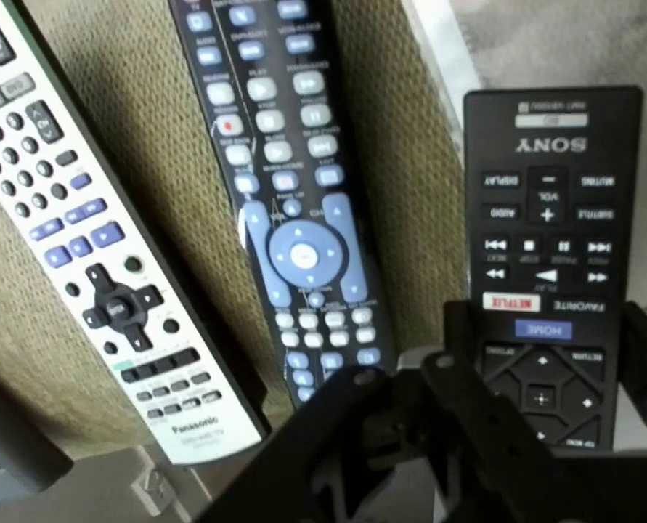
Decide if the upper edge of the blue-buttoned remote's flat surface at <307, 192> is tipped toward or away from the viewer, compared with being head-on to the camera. Toward the viewer
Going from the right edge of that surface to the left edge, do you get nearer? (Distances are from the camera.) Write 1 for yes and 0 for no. 0
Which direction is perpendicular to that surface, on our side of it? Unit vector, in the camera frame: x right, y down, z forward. x=-0.29, y=0.41, z=-0.86
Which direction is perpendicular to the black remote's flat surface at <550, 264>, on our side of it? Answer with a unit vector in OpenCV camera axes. x=-0.38, y=0.29, z=-0.88
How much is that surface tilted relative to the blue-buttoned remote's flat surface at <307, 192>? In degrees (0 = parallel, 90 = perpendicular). 9°
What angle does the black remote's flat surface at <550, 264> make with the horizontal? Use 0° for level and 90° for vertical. 7°
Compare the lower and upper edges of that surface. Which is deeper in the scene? The lower edge
